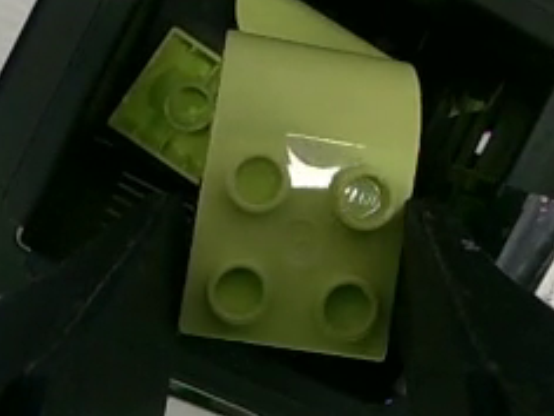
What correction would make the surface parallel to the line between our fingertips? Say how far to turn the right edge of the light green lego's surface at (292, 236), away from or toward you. Turn it 7° toward me.
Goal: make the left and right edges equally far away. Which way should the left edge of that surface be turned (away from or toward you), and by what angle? Turn it 5° away from me.
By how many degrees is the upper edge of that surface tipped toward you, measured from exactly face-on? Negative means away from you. 4
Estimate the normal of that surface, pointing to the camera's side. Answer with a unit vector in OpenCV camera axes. [0.08, 0.04, -1.00]
